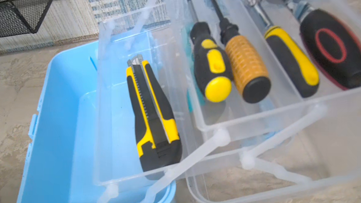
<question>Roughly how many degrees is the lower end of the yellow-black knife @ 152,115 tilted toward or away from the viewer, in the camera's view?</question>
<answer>toward the viewer by 53°</answer>
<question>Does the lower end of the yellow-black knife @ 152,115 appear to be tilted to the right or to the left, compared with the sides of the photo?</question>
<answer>to the right</answer>
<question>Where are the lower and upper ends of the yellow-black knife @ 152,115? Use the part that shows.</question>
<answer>167,166 and 134,55</answer>
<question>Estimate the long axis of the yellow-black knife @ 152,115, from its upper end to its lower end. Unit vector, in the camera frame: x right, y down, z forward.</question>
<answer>(0.28, 0.58, -0.76)</answer>
